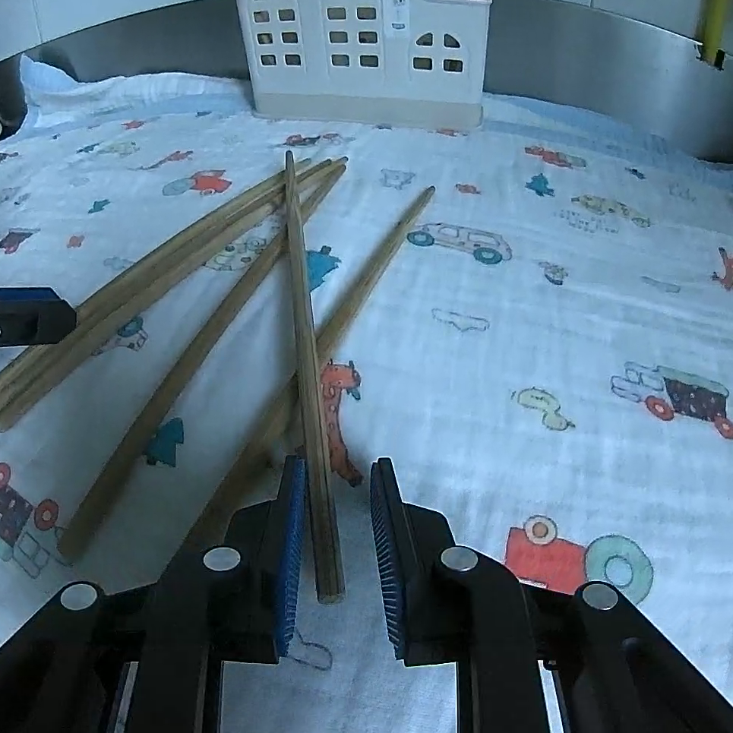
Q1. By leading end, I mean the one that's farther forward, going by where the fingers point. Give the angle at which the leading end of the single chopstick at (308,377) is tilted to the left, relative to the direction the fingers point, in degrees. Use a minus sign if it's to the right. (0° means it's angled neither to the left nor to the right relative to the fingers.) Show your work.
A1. Ends: upper (288,151); lower (333,602)
Axis, lower to upper (right, down, forward): [-0.16, -0.76, 0.63]
Fingers: [-0.07, -0.28, 0.96]
Result: 7

